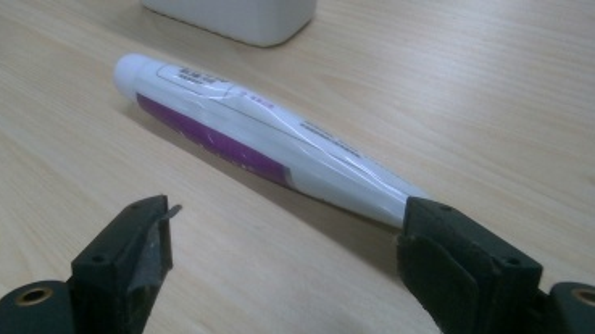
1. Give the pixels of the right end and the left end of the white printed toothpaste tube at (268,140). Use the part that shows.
(417,212) and (115,67)
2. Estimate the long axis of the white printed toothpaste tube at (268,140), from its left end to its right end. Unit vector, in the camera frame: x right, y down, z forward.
x=0.84, y=0.42, z=-0.34
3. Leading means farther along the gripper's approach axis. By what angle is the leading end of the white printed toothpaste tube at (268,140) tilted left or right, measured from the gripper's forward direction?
56° left.
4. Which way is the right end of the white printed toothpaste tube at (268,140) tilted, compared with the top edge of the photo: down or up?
Down.
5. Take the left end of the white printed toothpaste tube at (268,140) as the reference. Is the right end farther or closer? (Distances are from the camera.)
Closer.
